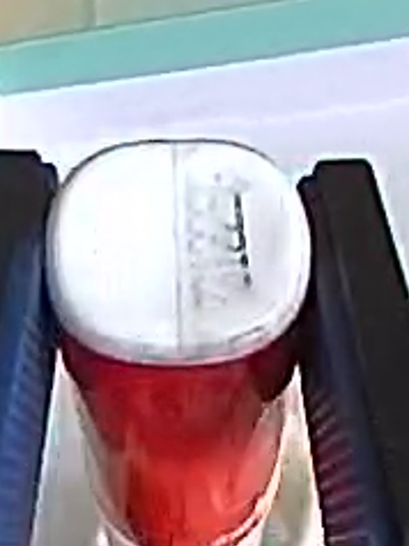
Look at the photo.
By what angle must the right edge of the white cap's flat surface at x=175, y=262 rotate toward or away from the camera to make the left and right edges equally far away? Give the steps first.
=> Normal (right, down, forward): (-0.02, -0.51, -0.86)
Result: turn it away from the camera by 2 degrees
